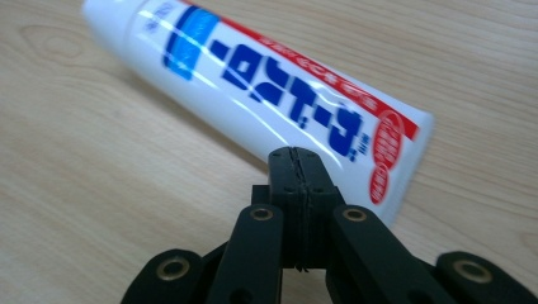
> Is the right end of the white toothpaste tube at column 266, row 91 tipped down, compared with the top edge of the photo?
yes
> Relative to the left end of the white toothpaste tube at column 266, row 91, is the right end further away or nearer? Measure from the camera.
nearer
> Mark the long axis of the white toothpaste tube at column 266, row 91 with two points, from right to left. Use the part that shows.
column 424, row 169 and column 85, row 3
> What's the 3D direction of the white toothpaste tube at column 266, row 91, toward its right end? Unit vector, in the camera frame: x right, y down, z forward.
[0.89, 0.46, -0.08]
